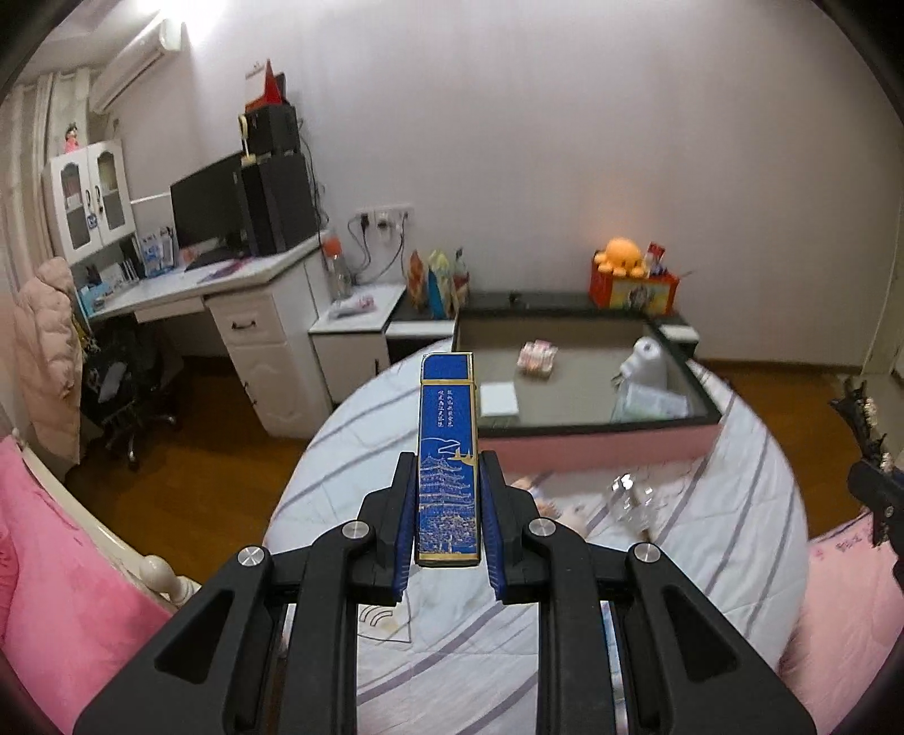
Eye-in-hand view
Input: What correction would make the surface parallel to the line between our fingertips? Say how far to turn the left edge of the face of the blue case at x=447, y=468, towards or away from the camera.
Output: turn it 3 deg towards the camera
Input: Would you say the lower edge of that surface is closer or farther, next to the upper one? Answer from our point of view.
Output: closer
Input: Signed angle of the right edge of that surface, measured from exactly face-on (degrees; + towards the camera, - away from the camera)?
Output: 2
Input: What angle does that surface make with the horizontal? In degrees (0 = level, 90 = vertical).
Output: 19 deg
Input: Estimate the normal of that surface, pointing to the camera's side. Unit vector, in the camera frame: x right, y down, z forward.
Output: (-0.03, -0.60, -0.80)
